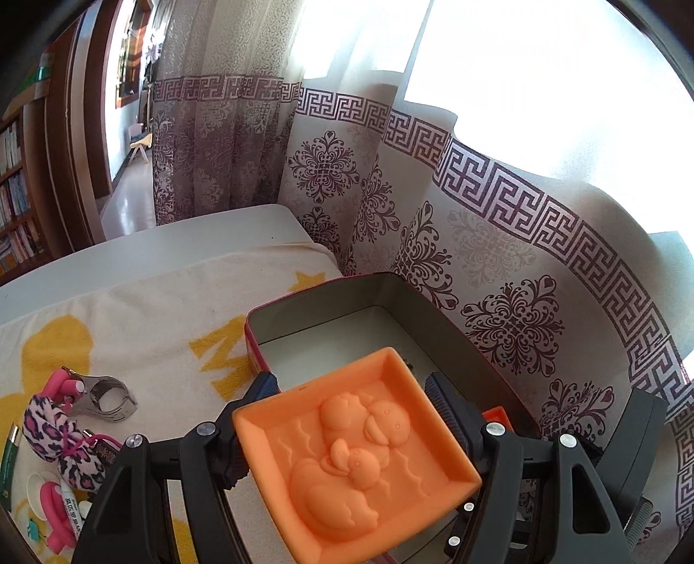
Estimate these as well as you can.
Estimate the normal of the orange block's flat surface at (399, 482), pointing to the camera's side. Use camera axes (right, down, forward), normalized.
[0.02, -0.72, -0.69]
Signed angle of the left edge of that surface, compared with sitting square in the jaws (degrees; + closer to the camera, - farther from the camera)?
1
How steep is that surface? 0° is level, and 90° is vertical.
10 degrees.
